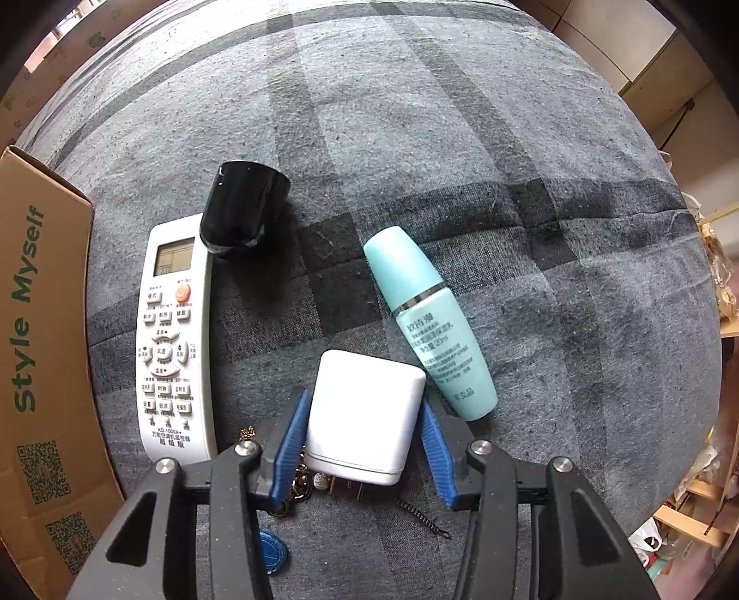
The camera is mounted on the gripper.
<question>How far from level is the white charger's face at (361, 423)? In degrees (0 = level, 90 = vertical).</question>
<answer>2°</answer>
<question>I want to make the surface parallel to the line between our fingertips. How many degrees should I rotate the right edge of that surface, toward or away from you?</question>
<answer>turn it away from me by 2°</answer>
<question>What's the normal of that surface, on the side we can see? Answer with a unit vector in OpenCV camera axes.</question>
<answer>x=-0.01, y=-0.21, z=-0.98</answer>
